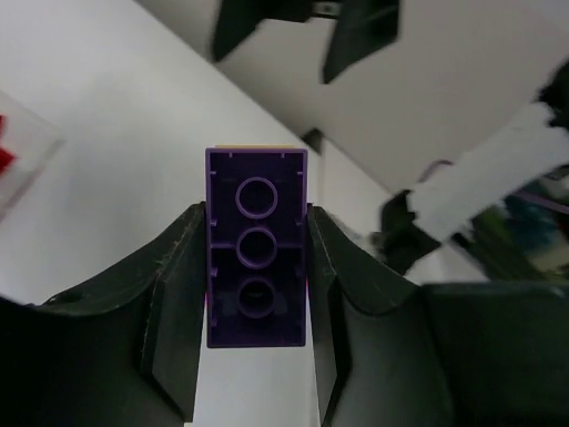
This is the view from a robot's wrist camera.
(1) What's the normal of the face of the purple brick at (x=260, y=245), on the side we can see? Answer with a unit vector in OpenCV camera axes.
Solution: [0.06, 0.13, -0.99]
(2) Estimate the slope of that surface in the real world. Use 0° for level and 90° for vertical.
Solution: 58°.
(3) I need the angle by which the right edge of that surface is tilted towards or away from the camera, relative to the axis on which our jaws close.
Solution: Away by 2°.
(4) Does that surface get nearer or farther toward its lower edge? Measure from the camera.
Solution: Farther.
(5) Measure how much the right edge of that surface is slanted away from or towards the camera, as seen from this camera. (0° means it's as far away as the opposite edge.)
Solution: 0°.
